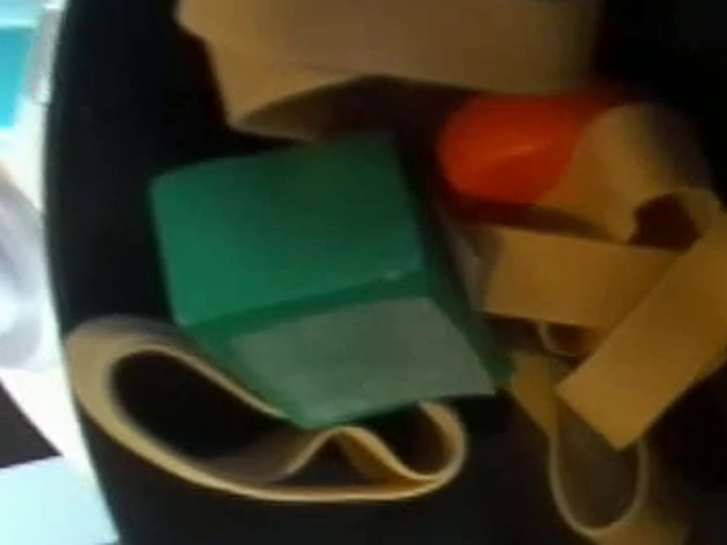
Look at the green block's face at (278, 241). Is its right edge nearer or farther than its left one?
Nearer.
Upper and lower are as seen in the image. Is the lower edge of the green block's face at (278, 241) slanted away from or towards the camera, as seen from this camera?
Towards.
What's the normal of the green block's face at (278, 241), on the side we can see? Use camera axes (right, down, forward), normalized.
[-0.44, -0.29, -0.85]
